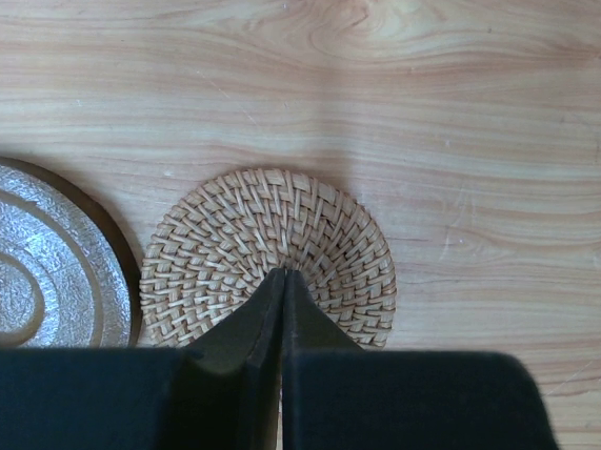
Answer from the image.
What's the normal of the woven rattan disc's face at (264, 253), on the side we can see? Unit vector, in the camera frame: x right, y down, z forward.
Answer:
x=-0.03, y=0.19, z=-0.98
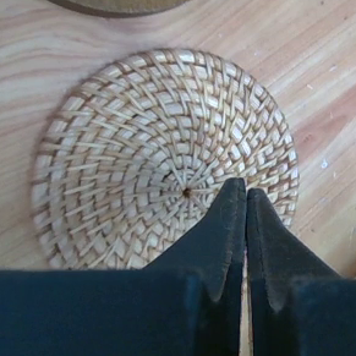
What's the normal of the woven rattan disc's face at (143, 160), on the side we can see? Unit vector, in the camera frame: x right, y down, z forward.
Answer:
x=0.34, y=0.12, z=-0.93
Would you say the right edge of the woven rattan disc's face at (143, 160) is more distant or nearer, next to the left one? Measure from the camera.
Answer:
More distant.
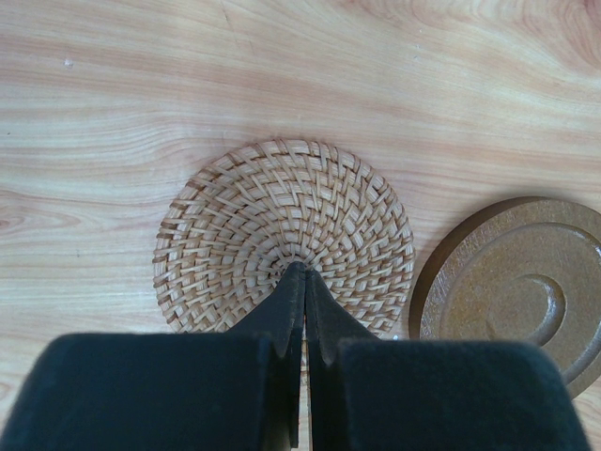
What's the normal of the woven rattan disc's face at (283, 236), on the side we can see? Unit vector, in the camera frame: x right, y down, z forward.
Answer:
x=0.15, y=0.24, z=-0.96
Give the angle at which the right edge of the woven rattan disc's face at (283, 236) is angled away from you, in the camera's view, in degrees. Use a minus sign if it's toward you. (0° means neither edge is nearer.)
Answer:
6
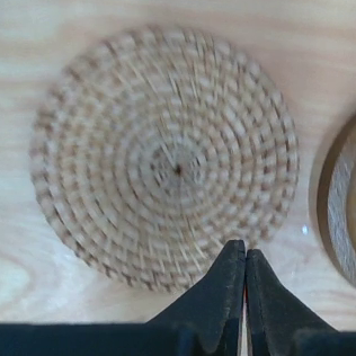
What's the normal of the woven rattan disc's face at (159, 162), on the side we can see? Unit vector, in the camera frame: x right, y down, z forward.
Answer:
x=0.06, y=0.10, z=-0.99
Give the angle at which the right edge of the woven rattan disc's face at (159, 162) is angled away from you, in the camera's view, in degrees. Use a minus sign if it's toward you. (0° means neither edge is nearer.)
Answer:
1
